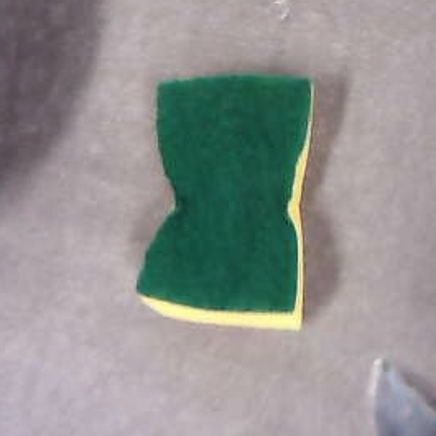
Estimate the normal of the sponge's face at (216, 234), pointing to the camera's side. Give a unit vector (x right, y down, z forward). [-0.20, -0.29, -0.94]
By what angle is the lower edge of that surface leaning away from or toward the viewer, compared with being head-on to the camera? Toward by 16°
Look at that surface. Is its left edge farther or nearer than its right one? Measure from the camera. Farther
